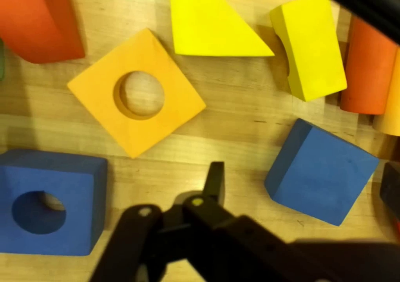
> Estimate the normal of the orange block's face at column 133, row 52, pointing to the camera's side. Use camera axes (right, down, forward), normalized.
(0.04, 0.23, -0.97)
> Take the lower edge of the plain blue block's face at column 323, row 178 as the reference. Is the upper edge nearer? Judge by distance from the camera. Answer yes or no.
yes
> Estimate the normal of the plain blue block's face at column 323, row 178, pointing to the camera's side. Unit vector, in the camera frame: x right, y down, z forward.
(-0.01, 0.29, -0.96)
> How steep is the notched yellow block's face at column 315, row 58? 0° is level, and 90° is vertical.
2 degrees
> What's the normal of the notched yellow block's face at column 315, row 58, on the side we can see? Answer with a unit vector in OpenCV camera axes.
(-0.02, 0.27, -0.96)
